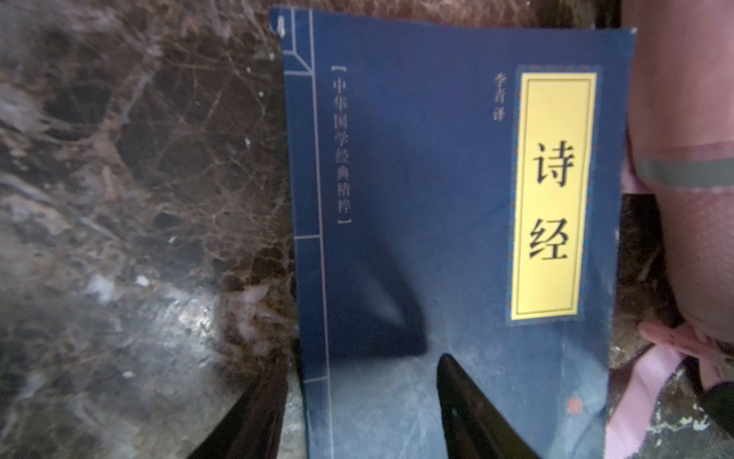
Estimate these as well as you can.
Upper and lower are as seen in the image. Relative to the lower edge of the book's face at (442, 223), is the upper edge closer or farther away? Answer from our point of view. closer
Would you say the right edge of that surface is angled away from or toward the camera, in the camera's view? away from the camera
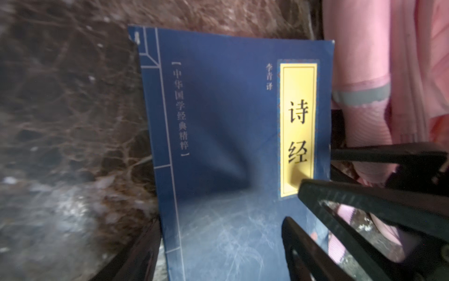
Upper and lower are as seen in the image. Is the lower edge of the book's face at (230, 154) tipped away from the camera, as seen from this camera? yep
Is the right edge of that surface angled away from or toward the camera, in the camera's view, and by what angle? away from the camera by 24 degrees
